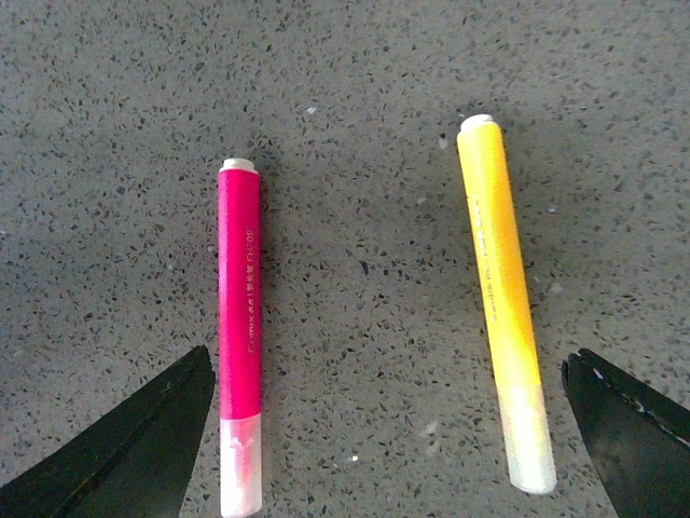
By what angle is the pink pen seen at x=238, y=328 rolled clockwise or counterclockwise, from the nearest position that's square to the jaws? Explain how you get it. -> Ends: upper x=235, y=158; lower x=243, y=516
Axis, lower to upper (right, down, forward): [-0.04, -1.00, 0.07]
Fingers: [0.01, -0.49, 0.87]
Result: 4 deg counterclockwise.
